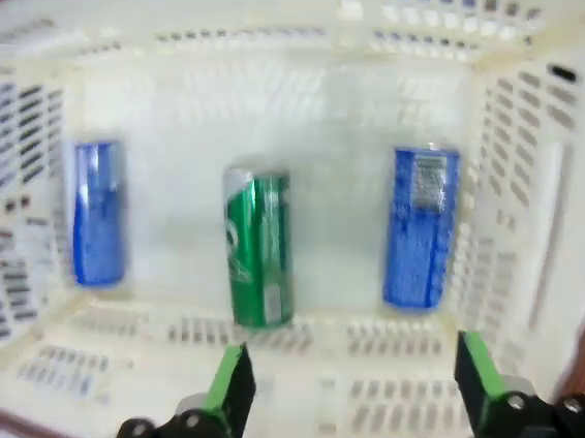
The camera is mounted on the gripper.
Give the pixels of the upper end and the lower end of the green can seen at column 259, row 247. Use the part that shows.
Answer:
column 255, row 165 and column 265, row 328
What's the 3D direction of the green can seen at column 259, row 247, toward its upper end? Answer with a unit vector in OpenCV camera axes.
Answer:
x=-0.03, y=-0.98, z=-0.21
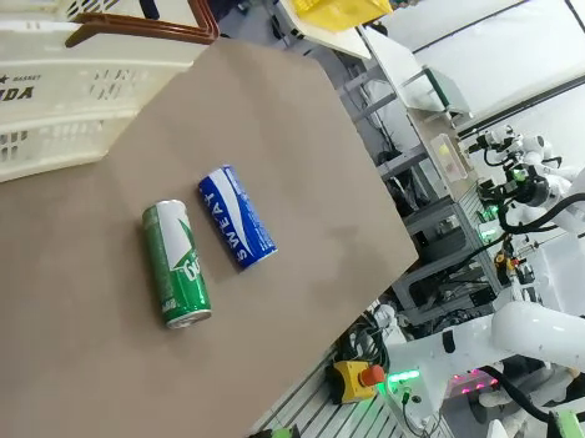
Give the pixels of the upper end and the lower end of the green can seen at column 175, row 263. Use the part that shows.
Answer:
column 162, row 201 and column 191, row 324
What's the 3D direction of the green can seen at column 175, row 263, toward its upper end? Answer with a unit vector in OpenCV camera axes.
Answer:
x=-0.28, y=-0.91, z=0.32
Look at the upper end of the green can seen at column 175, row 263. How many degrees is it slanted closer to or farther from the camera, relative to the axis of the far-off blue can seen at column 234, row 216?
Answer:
farther by 12 degrees
